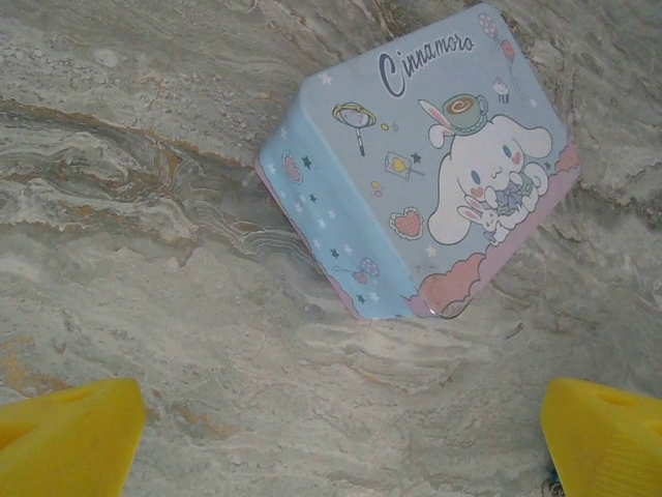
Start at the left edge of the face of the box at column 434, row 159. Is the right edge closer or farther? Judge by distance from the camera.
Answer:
Farther
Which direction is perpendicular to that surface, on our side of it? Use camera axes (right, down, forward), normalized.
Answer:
[0.46, -0.19, -0.87]
